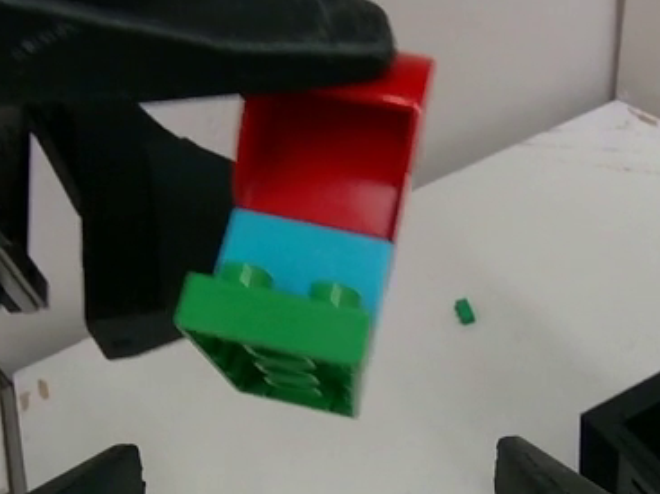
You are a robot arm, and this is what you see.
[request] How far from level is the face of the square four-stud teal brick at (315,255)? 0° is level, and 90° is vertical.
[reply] 31°.
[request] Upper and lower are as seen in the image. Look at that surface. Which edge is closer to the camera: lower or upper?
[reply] Lower.
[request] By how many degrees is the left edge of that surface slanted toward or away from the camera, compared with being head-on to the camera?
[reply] Away by 3°.
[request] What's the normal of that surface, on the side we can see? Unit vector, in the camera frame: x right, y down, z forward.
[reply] (-0.03, -0.43, -0.90)
